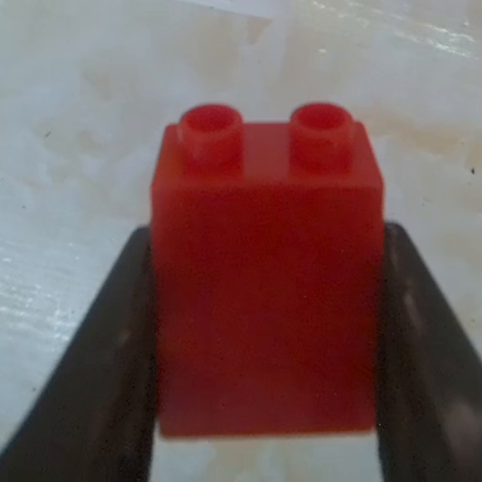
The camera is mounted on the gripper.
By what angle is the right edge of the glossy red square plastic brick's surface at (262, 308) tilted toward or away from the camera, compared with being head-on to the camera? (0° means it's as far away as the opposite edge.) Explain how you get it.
Normal (right, down, forward): [0.00, 0.57, -0.82]
Result: Away from the camera by 2°.

